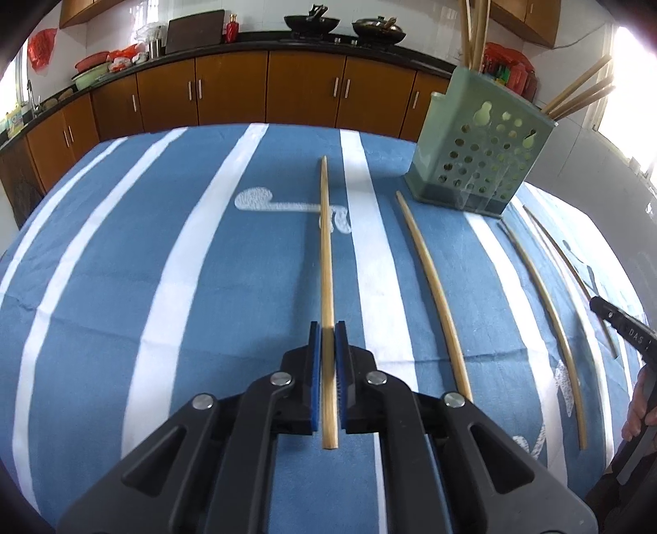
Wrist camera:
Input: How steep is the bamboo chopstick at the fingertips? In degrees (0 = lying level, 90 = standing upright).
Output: 3°
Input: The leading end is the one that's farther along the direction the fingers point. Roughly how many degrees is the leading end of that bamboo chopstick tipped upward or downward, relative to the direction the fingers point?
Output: 33° upward
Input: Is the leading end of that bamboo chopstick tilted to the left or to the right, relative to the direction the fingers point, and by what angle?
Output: 1° to the left
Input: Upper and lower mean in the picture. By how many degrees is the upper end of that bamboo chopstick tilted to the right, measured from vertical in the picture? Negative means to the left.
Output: -1
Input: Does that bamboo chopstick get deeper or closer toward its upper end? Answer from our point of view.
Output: Deeper
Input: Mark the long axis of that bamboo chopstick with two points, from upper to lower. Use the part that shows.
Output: (323, 155) and (330, 449)
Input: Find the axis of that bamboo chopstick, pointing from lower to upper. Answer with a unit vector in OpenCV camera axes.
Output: (-0.02, -0.74, 0.67)
